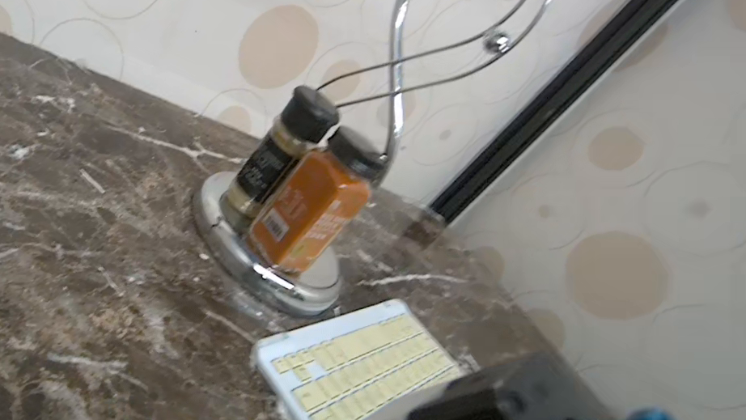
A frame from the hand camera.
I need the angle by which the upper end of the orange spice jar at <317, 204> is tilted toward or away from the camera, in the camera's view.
Toward by 18 degrees.
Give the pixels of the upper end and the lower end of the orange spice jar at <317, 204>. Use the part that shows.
<370, 142> and <267, 264>
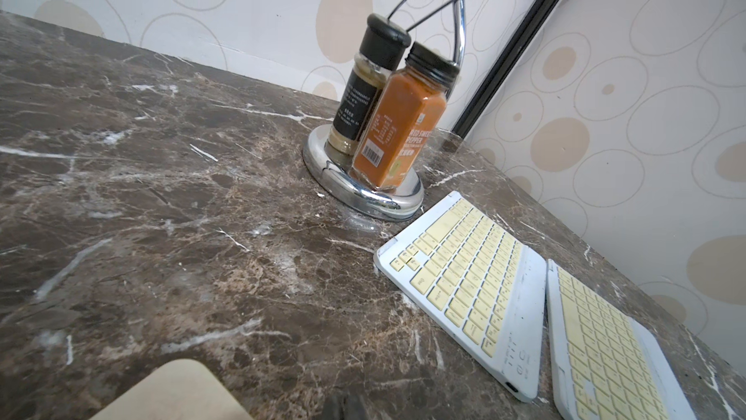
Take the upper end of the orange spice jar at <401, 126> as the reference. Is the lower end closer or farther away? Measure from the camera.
Farther away.
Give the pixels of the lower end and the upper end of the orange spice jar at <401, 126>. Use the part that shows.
<368, 185> and <440, 53>
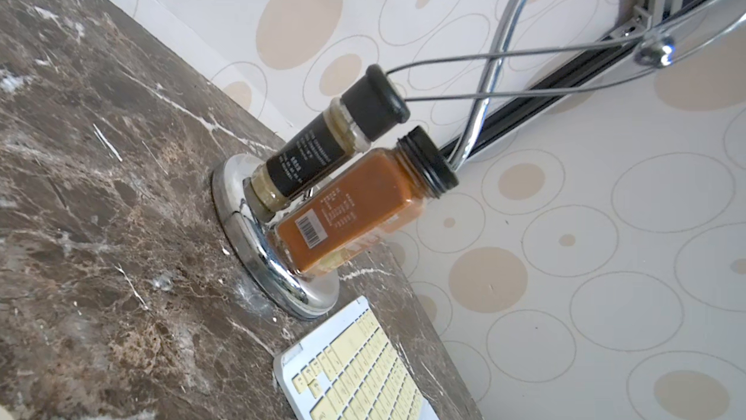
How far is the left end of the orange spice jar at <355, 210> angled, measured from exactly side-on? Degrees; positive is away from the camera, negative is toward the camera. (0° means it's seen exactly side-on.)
8
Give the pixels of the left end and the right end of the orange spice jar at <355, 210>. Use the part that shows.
<284, 260> and <440, 151>
